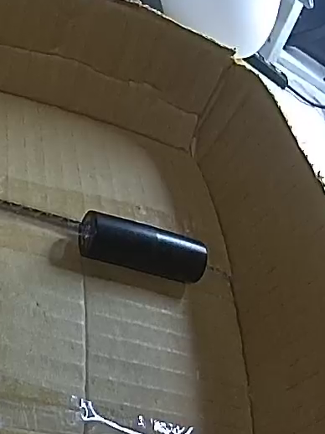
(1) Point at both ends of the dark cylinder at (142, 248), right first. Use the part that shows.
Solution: (205, 268) and (78, 230)
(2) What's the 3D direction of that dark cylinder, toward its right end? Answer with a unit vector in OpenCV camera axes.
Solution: [0.85, 0.24, 0.46]
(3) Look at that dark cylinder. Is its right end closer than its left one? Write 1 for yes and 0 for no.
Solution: 0
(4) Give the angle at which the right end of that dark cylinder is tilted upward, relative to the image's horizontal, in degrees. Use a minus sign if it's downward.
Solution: -17
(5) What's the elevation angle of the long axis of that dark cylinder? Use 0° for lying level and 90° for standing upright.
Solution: 2 degrees.
